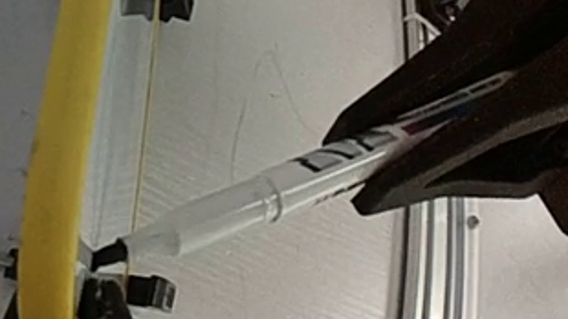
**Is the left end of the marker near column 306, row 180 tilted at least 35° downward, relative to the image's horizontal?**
no

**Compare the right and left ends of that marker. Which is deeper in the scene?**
the right end

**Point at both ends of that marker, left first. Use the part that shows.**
column 92, row 265 and column 511, row 73

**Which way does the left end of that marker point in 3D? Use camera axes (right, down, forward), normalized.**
x=-0.81, y=0.34, z=-0.47

